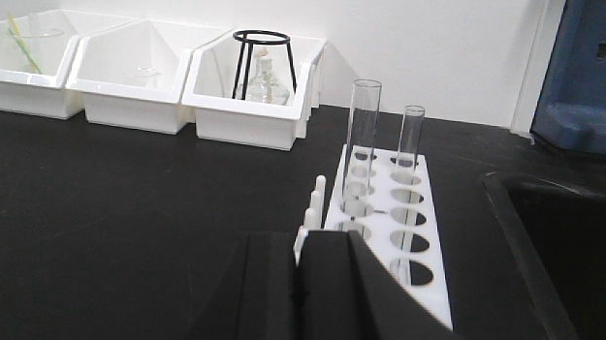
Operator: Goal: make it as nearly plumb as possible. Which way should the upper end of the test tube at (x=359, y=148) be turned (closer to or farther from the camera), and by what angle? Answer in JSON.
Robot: {"turn": "farther", "degrees": 6}
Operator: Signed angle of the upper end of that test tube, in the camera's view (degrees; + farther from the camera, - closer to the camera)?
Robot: -30
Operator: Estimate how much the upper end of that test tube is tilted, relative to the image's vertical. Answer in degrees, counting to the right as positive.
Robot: 4
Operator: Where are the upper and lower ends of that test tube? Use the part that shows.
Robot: (x=364, y=79) and (x=354, y=216)
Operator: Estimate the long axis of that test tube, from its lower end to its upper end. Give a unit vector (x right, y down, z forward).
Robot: (0.01, -0.84, -0.54)
